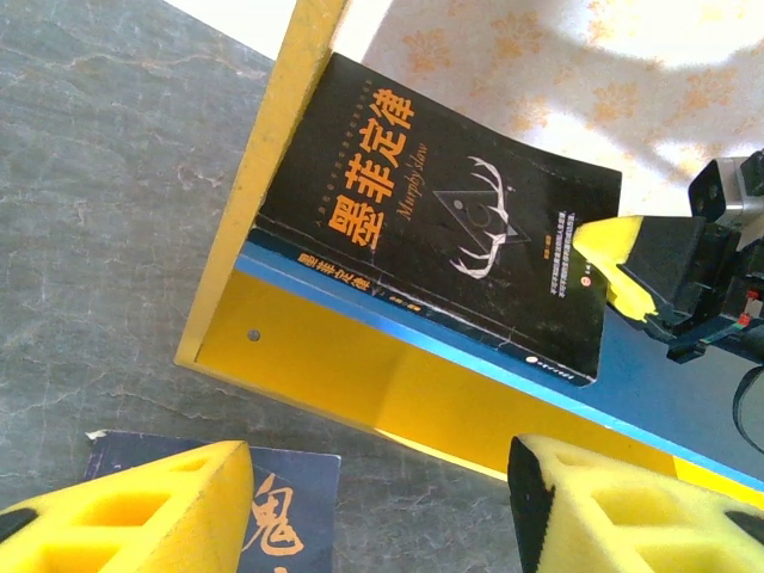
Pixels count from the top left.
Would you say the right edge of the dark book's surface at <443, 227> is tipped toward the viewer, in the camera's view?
nope
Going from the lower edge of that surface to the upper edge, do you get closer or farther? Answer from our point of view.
farther
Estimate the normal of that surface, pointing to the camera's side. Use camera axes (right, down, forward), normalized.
x=0.39, y=-0.35, z=-0.85
